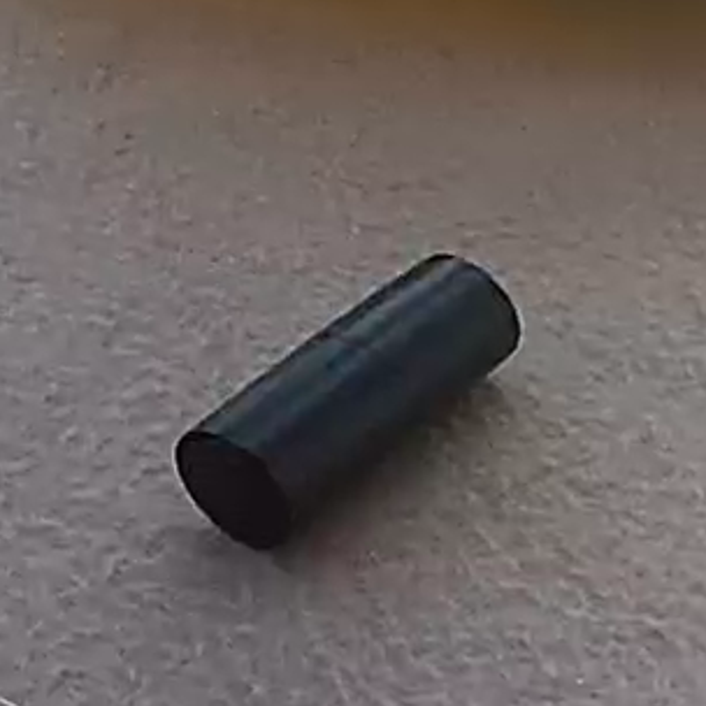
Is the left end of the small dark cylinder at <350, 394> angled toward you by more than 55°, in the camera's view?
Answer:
No
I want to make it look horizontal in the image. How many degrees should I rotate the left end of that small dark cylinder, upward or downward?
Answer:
Turn it 37° upward
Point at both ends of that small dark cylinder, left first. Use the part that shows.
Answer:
<202, 510> and <498, 284>
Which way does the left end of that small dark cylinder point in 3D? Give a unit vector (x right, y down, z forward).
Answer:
x=-0.60, y=0.49, z=-0.63
